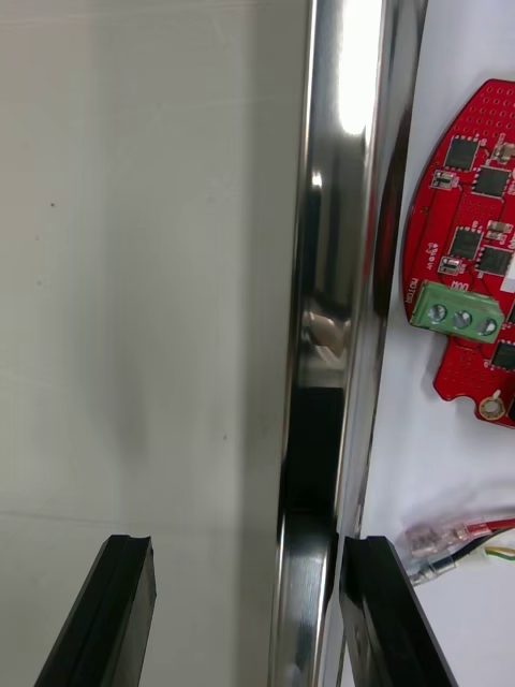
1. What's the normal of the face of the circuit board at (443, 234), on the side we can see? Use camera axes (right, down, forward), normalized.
x=-0.19, y=0.26, z=-0.95
